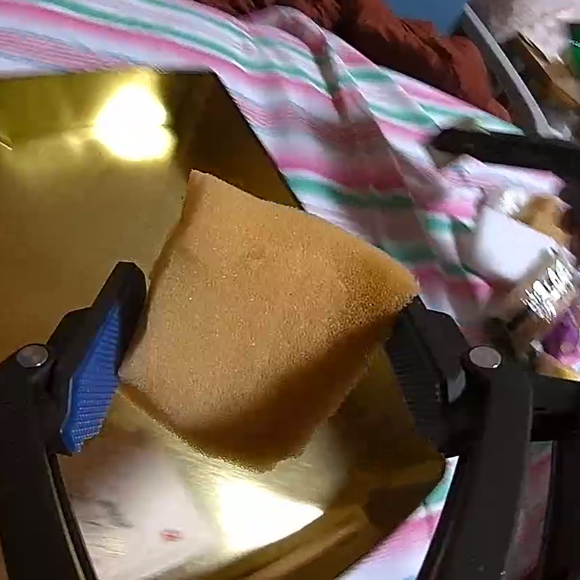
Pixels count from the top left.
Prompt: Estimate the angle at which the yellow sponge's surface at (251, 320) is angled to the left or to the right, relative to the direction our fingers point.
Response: to the left by 6 degrees

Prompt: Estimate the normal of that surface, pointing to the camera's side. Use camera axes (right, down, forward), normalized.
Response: [0.00, -0.15, -0.99]

